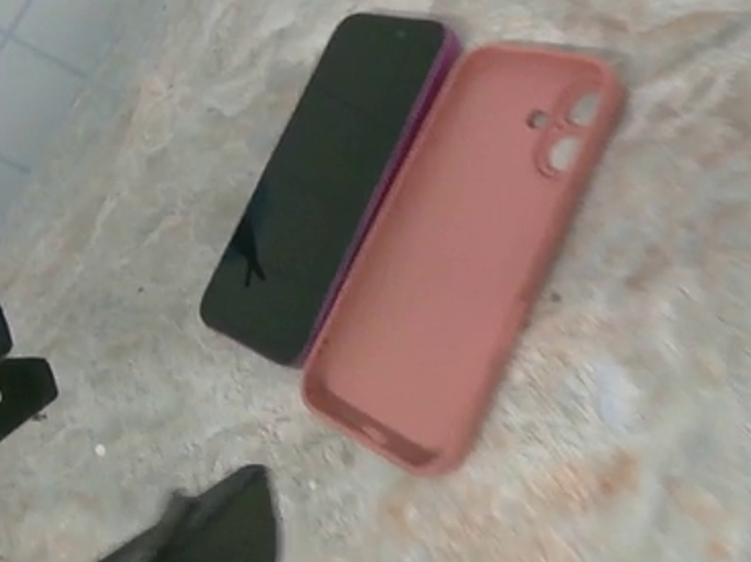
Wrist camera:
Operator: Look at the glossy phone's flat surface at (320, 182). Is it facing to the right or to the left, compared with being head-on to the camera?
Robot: to the left
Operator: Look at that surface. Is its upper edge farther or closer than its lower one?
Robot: farther
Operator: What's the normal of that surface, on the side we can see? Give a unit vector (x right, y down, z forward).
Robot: [-0.64, -0.30, -0.71]
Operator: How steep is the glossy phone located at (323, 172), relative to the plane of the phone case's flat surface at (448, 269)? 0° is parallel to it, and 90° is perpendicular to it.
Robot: 0°
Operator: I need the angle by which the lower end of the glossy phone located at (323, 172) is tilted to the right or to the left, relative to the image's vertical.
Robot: to the left by 26°
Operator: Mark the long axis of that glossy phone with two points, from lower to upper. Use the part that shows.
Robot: (239, 346) and (406, 5)
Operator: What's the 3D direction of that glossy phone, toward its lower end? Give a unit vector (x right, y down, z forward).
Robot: [-0.41, 0.91, -0.02]
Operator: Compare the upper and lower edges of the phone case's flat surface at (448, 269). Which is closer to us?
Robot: the lower edge
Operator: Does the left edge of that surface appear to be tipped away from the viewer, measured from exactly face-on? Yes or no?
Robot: yes
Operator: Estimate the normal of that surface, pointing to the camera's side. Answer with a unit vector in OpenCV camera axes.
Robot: [-0.64, -0.30, -0.70]
